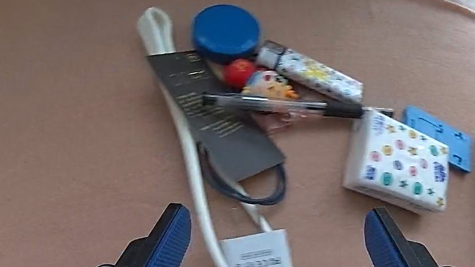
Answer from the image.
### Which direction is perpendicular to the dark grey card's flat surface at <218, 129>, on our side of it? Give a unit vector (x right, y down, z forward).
[0.46, -0.53, -0.72]

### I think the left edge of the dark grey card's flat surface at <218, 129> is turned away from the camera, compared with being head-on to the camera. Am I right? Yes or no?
No

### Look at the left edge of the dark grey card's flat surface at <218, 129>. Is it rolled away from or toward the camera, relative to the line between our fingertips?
Toward

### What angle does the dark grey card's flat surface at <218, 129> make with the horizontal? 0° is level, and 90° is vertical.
22 degrees

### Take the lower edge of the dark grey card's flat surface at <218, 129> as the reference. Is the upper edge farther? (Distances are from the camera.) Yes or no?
Yes

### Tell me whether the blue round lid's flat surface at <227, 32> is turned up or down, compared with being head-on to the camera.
Up

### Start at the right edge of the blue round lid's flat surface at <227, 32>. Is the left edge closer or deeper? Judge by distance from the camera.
Closer

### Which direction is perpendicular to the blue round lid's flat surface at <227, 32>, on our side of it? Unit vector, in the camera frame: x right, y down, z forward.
[0.14, -0.38, -0.91]

